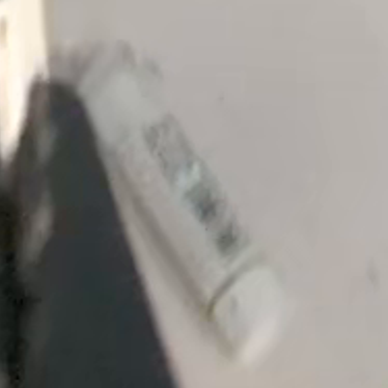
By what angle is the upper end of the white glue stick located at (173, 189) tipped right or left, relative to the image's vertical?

Left by 32 degrees.

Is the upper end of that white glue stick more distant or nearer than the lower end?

More distant.

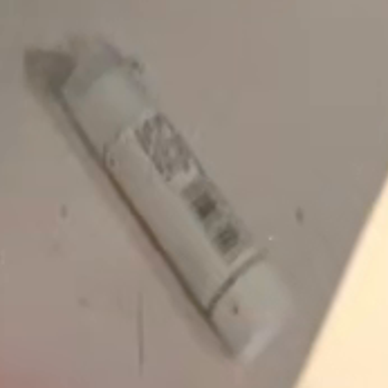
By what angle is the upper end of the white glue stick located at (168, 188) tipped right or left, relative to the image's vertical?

Left by 34 degrees.

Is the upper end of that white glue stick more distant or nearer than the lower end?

More distant.

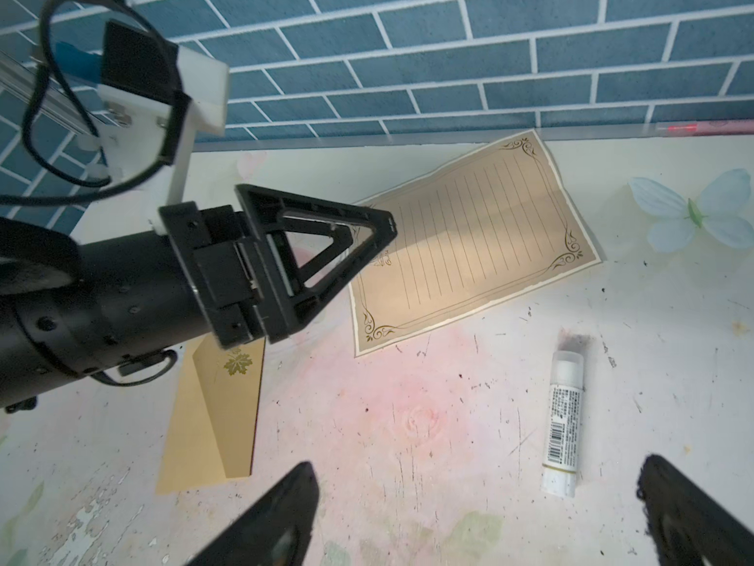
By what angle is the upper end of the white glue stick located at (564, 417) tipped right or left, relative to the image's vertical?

Right by 3 degrees.

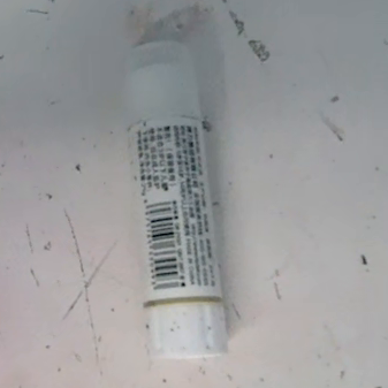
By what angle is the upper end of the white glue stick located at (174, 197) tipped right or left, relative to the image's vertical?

Left by 6 degrees.

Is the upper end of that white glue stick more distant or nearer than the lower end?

More distant.

